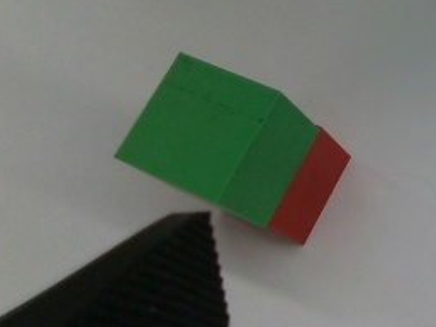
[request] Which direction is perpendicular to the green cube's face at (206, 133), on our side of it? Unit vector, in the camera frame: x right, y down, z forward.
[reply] [-0.43, -0.21, -0.88]
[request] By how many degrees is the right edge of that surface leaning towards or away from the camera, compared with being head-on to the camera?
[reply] towards by 27°
